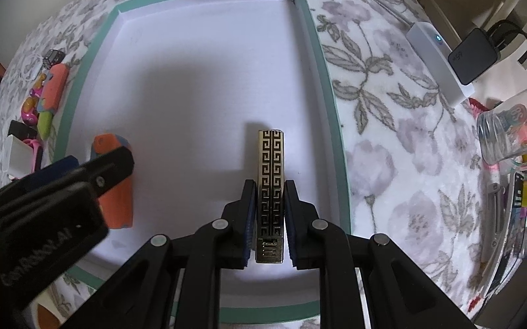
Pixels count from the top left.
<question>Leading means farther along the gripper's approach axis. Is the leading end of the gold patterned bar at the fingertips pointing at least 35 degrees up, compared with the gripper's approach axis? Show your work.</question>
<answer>Ends: upper (271, 130); lower (269, 263)
Axis, lower to upper (right, down, forward): x=0.02, y=-0.98, z=0.19
Fingers: x=0.02, y=-0.40, z=0.92
Result: Yep.</answer>
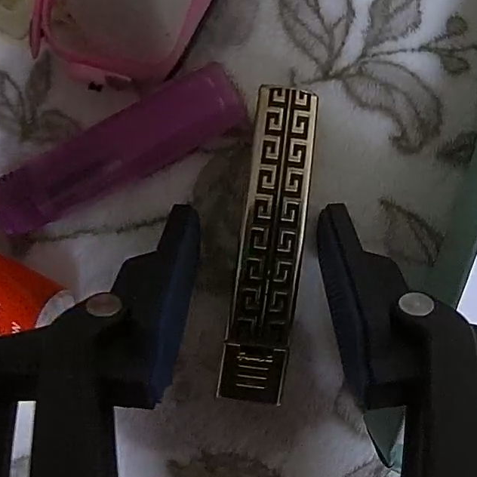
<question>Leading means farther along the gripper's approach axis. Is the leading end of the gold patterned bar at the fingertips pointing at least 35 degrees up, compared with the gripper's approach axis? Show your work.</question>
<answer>Ends: upper (288, 87); lower (249, 402)
Axis, lower to upper (right, down, forward): x=0.13, y=-0.99, z=0.02
Fingers: x=0.03, y=-0.53, z=0.84
Result: Yep.</answer>
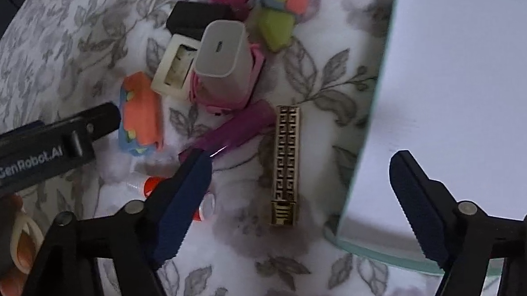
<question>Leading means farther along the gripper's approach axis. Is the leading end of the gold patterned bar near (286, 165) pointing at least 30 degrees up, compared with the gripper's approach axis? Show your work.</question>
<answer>Ends: upper (288, 105); lower (284, 225)
Axis, lower to upper (right, down, forward): x=0.06, y=-0.98, z=0.21
Fingers: x=0.12, y=-0.49, z=0.86
Result: Yep.</answer>
